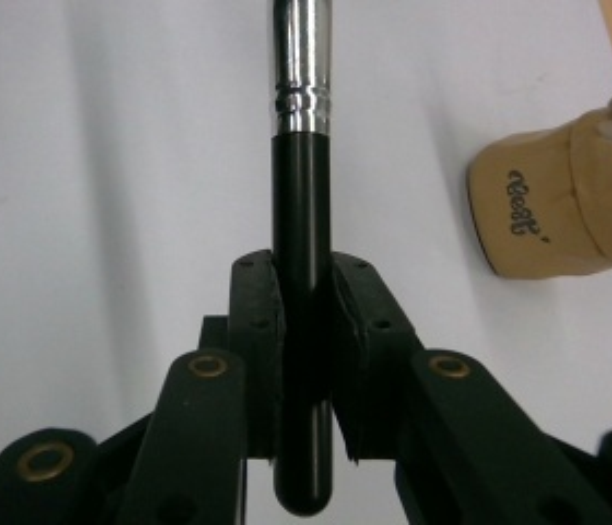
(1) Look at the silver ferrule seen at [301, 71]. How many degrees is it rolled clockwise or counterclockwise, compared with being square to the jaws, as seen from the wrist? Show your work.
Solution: Ends: upper [304, 0]; lower [297, 135]
Axis, lower to upper (right, down, forward): (0.05, -1.00, 0.07)
Fingers: (-0.10, -0.31, 0.95)
Result: clockwise by 3 degrees
